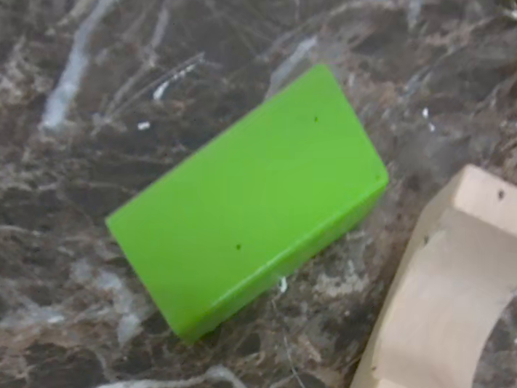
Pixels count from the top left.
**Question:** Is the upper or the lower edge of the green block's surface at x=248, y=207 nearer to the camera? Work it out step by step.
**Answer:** Normal (right, down, forward): [0.03, -0.33, -0.94]
Result: lower

